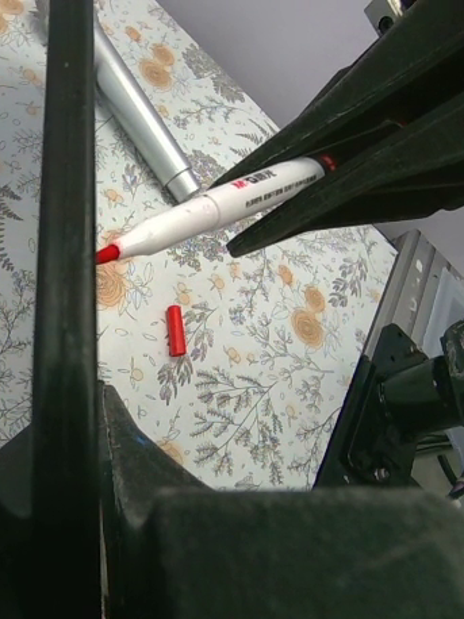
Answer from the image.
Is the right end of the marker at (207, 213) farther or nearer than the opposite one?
Farther

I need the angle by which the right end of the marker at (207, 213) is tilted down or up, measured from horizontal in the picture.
Up by 23 deg

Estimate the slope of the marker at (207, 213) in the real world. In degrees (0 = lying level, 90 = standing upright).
10 deg

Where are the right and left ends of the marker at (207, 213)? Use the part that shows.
(332, 159) and (95, 260)

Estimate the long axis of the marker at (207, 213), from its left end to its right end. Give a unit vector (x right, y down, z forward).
(0.67, -0.38, 0.64)

